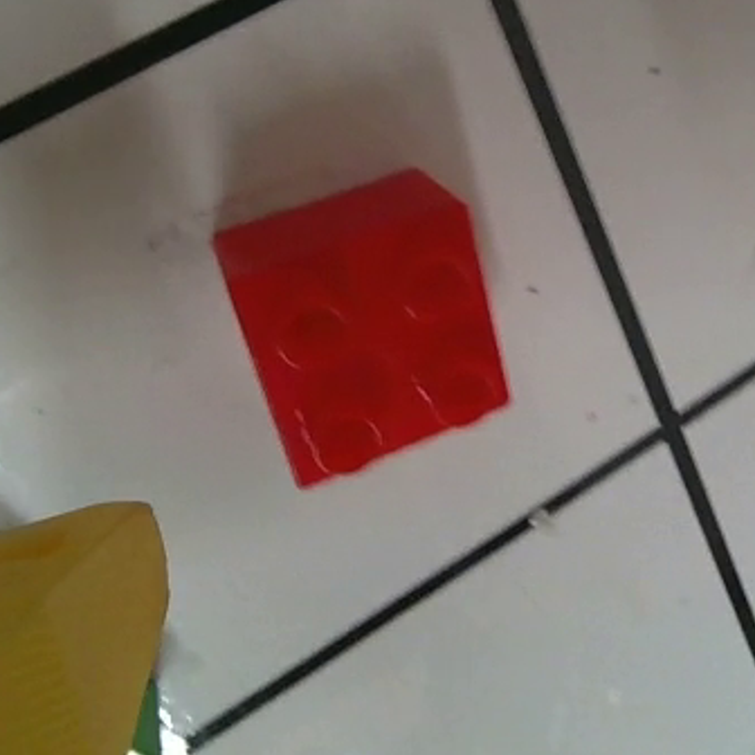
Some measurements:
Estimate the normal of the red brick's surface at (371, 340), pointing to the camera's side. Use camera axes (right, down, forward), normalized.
[0.25, 0.33, -0.91]
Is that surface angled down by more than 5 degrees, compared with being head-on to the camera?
yes
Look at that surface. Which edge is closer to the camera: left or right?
left
